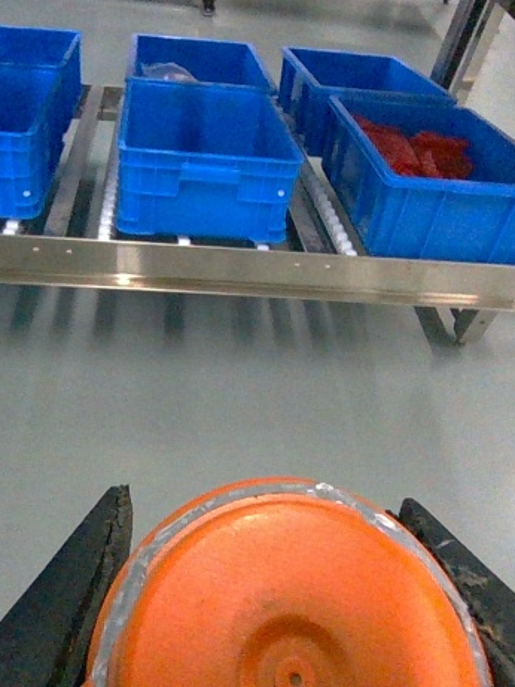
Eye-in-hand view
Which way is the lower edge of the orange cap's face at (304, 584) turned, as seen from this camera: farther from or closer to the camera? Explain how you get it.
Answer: Normal (right, down, forward): x=0.05, y=-0.59, z=-0.81
Result: closer to the camera
